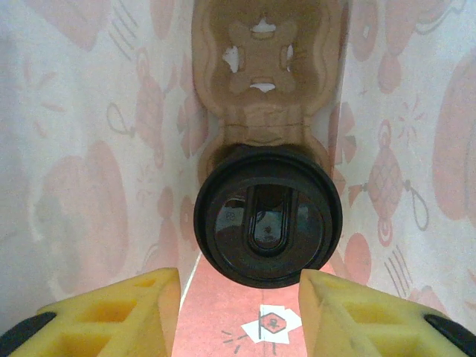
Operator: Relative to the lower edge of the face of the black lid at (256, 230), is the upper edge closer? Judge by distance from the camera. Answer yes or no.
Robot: Yes.
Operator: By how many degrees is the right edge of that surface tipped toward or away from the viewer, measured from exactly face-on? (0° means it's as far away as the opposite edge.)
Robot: Away by 4 deg.
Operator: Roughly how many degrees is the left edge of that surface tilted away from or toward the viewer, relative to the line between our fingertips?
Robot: Toward by 1 deg.
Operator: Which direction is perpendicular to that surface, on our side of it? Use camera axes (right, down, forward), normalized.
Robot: (0.01, 0.24, -0.97)
